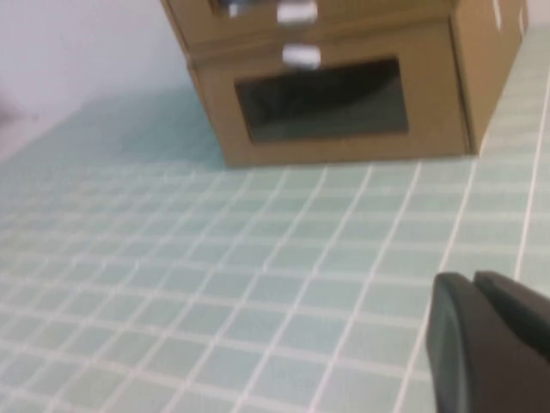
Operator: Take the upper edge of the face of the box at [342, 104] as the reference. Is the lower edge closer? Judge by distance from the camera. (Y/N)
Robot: N
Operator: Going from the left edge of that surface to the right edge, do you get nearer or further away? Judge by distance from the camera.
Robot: Nearer.
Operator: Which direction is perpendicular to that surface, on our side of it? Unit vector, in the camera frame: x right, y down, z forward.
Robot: x=-0.46, y=0.61, z=-0.64
